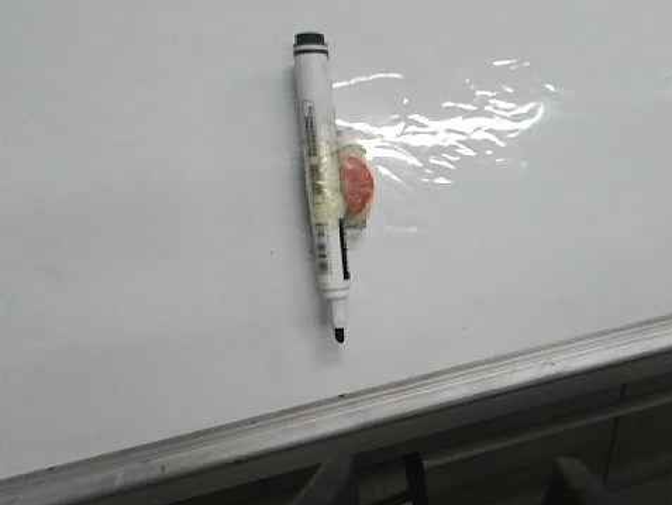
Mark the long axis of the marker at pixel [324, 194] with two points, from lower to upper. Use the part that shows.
[338, 342] and [308, 33]

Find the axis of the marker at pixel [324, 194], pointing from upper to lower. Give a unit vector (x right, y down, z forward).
x=0.08, y=0.99, z=0.11

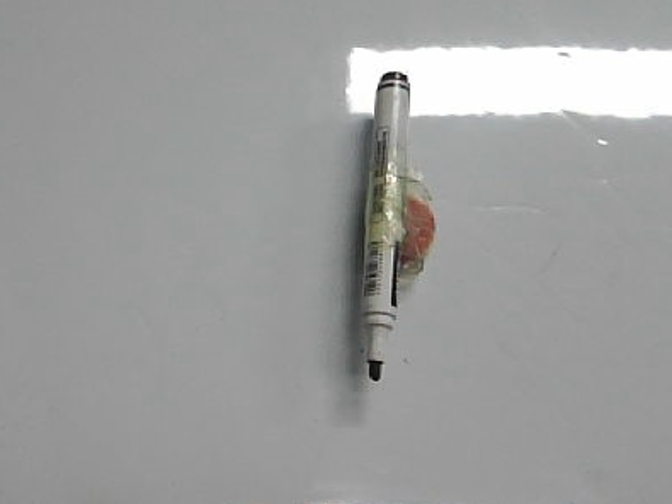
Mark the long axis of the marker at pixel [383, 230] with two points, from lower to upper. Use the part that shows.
[374, 380] and [394, 72]

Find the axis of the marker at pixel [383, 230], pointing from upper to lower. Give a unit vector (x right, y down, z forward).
x=-0.07, y=0.92, z=-0.39

